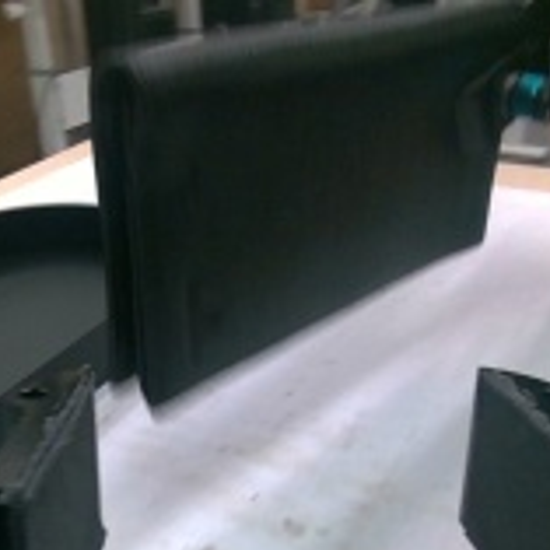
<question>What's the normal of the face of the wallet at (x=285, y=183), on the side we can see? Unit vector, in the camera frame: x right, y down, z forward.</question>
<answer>(0.73, 0.22, -0.65)</answer>
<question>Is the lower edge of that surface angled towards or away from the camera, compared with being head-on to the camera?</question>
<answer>away from the camera</answer>
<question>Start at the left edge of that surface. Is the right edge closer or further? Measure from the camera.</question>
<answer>further</answer>
